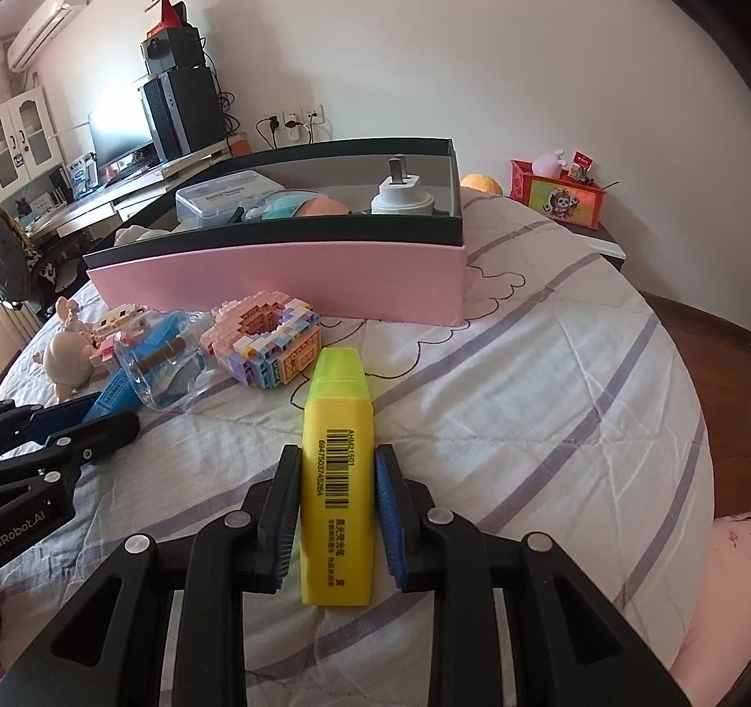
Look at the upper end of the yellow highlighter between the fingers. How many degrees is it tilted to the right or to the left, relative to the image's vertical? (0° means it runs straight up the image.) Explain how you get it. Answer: Ends: upper (341, 348); lower (332, 605)
Result: Right by 2°.
